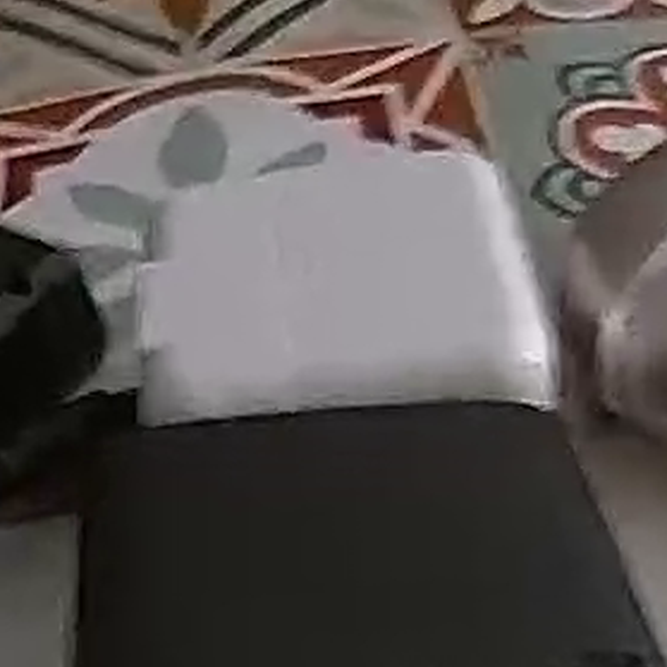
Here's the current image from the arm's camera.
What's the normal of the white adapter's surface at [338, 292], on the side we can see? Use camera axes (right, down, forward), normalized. (-0.09, -0.73, -0.68)
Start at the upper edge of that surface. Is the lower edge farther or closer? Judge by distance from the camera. closer
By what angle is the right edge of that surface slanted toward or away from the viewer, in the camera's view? 7° toward
